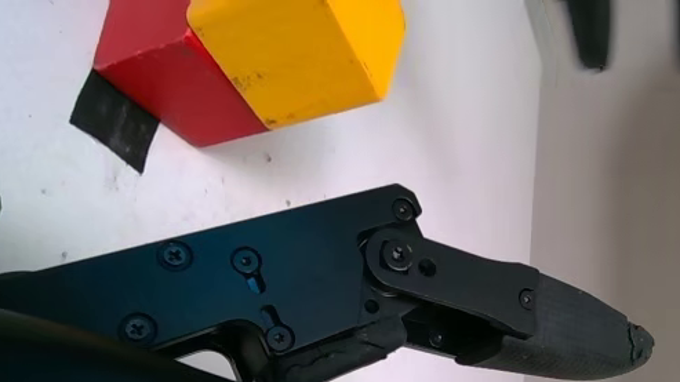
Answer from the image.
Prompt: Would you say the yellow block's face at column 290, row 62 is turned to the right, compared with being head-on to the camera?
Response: no

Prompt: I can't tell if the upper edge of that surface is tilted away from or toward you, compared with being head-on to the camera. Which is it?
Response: toward

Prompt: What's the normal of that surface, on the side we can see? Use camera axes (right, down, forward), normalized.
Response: (-0.19, 0.78, -0.60)

